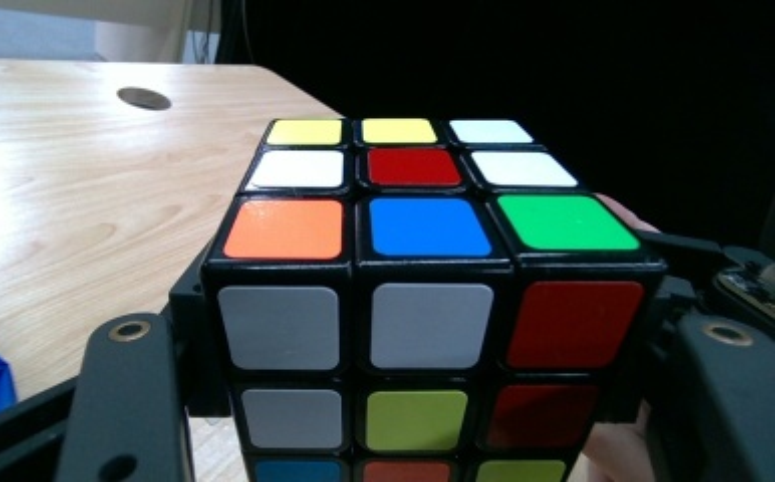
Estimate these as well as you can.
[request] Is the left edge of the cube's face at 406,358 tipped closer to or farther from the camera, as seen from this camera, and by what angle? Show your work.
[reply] Normal (right, down, forward): [0.05, 0.47, -0.88]
Result: 6° closer
